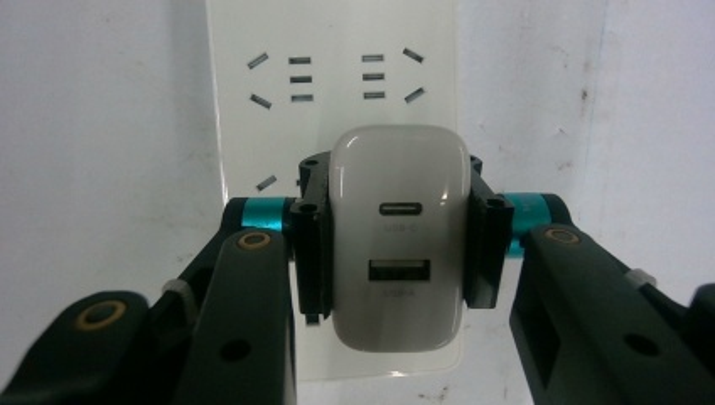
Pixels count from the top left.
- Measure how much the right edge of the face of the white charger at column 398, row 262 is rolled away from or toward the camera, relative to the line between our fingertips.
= 1 deg toward.
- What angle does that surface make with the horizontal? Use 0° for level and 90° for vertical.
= 6 deg.
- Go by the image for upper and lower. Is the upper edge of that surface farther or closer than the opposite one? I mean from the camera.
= Closer.
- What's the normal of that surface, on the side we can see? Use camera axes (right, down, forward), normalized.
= (-0.01, 0.17, -0.98)
